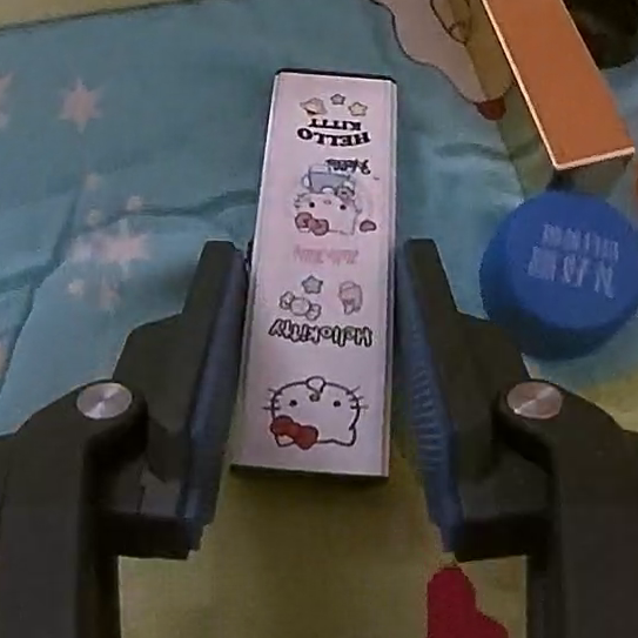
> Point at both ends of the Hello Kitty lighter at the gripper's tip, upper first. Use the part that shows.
327,71 and 307,476
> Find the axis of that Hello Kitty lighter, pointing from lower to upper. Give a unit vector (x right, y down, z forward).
x=0.05, y=-0.96, z=0.26
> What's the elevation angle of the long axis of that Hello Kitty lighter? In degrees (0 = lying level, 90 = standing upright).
2 degrees
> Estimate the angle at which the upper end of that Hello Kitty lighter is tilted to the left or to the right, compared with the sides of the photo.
right by 3 degrees
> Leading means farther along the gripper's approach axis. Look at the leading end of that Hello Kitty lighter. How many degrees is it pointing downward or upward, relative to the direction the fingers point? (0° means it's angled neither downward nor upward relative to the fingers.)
up by 40 degrees
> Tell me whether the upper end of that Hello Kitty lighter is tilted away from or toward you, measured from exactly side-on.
away
